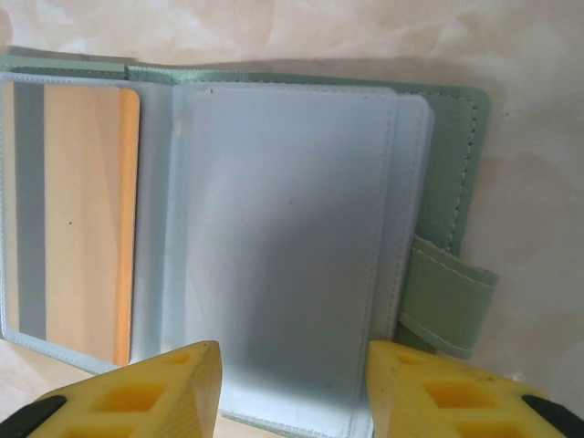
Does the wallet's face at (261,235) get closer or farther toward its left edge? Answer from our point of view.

farther

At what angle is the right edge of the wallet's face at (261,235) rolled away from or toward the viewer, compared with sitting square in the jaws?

17 deg toward

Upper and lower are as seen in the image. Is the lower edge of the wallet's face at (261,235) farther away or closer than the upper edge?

farther away

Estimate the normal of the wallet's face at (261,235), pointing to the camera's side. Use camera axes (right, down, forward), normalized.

[-0.28, 0.14, -0.95]

